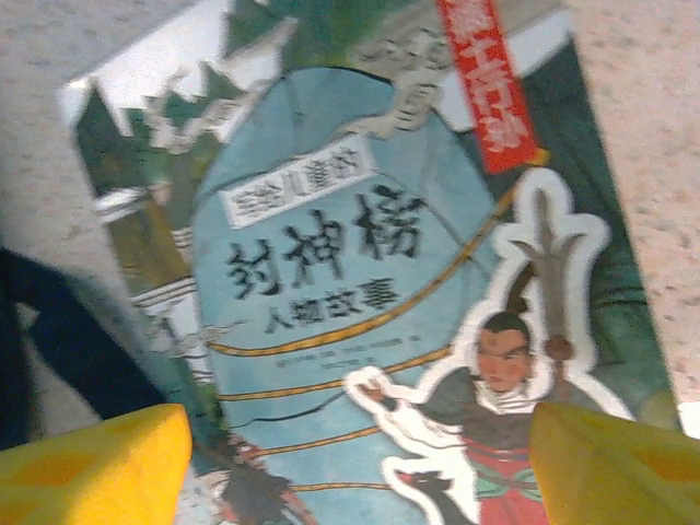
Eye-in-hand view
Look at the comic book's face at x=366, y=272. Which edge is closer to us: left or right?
right
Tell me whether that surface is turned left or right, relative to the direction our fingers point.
left
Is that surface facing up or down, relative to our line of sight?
down
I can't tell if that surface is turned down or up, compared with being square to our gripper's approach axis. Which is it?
up
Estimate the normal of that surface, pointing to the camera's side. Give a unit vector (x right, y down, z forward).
[-0.38, 0.17, -0.91]
